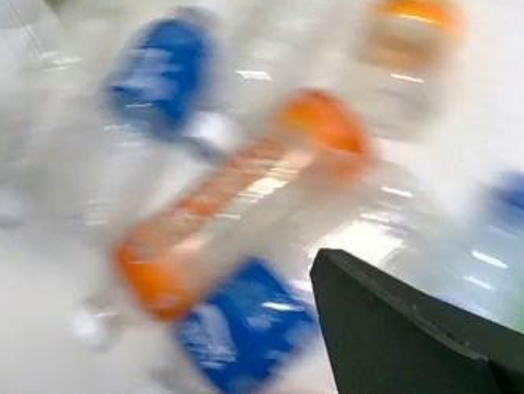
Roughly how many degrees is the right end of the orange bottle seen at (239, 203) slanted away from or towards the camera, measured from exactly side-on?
9 degrees away.
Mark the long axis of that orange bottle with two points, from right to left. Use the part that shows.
(348, 108) and (132, 294)
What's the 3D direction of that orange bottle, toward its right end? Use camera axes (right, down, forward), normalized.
[0.74, -0.65, 0.19]
